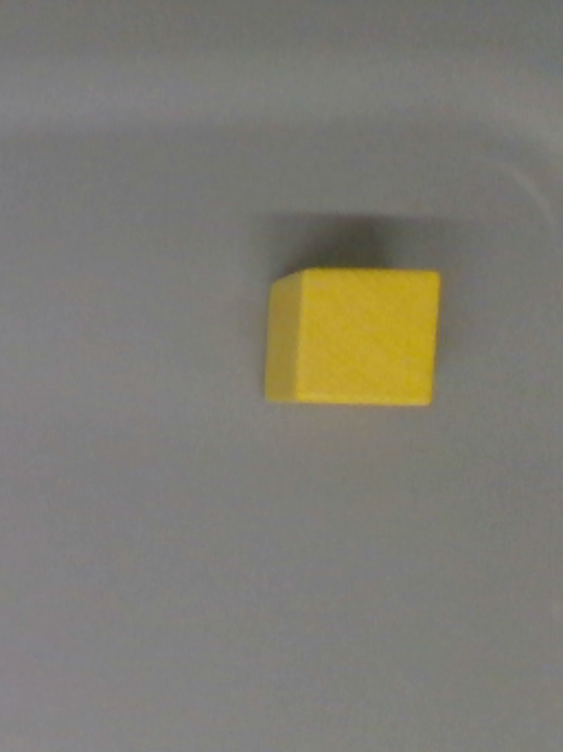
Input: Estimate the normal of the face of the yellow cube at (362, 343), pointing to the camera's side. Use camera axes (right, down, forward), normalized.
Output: (0.26, -0.06, -0.96)
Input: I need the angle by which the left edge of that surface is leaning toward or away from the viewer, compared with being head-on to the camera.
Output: 18 degrees toward
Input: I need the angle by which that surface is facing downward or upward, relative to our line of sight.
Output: 5 degrees up
